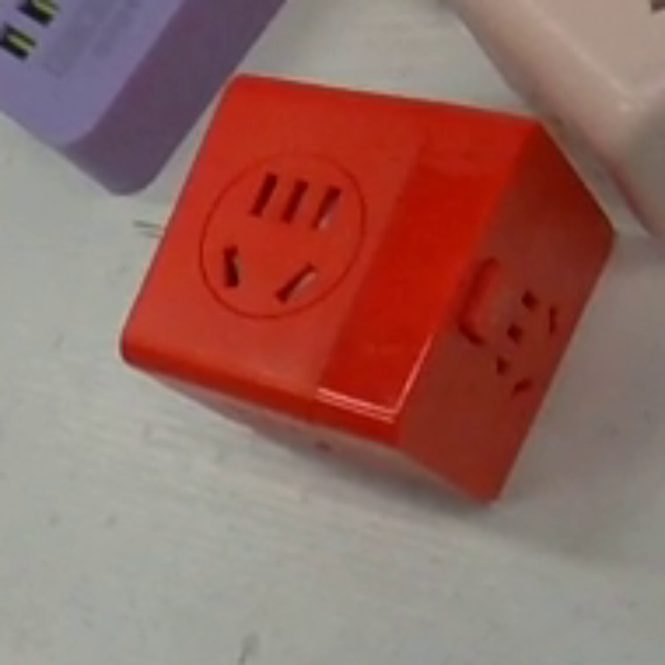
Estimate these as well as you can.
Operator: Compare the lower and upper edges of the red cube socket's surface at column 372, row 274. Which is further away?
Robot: the upper edge
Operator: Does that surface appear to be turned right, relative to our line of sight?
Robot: no
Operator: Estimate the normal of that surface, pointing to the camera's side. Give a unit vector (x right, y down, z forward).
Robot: [-0.37, -0.29, -0.88]
